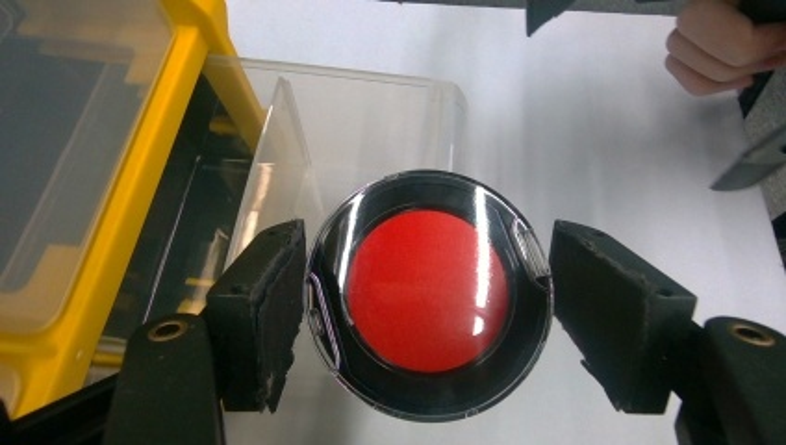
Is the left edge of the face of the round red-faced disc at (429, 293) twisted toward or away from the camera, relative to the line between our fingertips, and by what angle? 0 deg
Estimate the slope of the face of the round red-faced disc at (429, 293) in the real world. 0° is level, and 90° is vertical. 5 deg
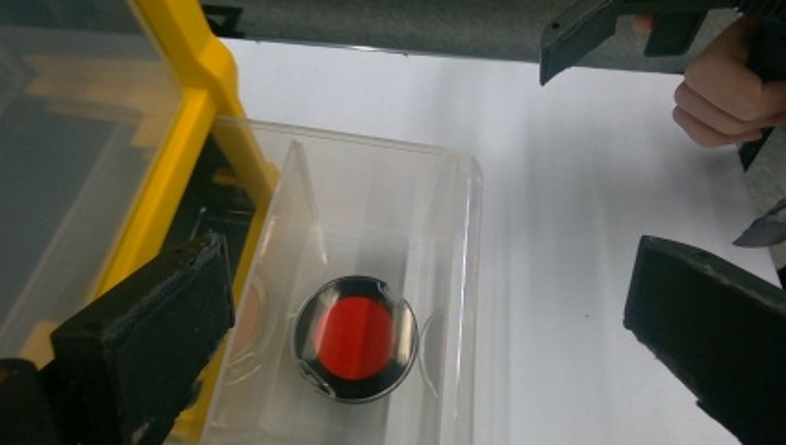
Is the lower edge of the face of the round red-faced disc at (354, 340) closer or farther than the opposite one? closer
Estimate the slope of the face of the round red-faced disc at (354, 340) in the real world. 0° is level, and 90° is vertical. 2 deg
